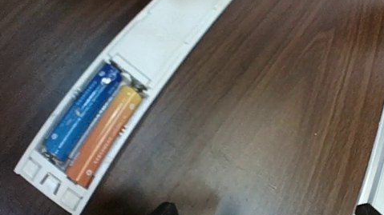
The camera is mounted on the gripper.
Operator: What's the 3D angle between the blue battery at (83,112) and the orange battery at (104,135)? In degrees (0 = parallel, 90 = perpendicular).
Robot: 4°
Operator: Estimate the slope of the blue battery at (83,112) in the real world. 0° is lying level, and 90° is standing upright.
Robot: 0°
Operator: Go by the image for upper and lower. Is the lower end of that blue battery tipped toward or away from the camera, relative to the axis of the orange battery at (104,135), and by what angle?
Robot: 4° toward the camera
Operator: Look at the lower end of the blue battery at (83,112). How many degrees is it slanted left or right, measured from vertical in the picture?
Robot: 36° left
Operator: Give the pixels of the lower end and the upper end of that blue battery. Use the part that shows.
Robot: (51,157) and (116,68)
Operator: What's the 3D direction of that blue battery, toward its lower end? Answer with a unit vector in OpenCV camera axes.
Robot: [-0.51, 0.79, -0.35]
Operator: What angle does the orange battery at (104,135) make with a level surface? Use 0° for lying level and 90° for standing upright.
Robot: 4°
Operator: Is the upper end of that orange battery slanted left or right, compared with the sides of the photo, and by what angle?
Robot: 33° right
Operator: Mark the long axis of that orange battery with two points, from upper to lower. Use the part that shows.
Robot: (135,90) and (74,182)
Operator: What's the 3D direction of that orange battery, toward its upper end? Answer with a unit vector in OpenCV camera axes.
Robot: [0.52, -0.81, 0.29]
